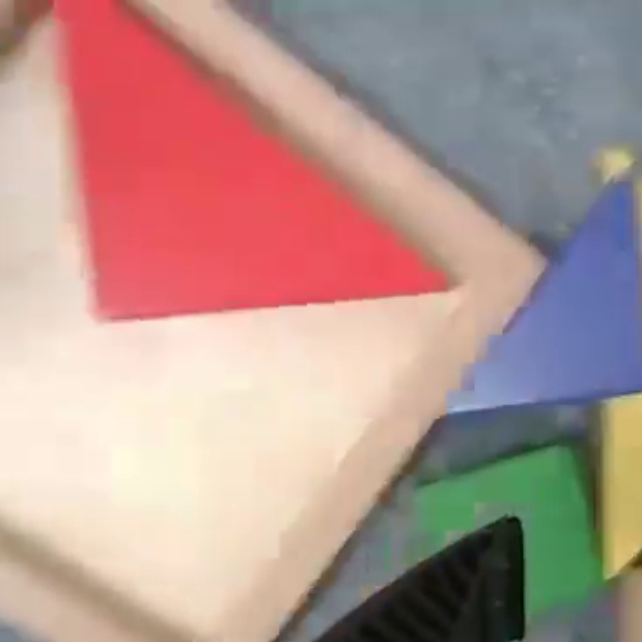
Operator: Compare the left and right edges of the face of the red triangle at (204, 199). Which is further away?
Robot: the left edge
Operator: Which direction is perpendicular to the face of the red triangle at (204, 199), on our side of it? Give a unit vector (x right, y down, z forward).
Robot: x=-0.12, y=-0.06, z=-0.99
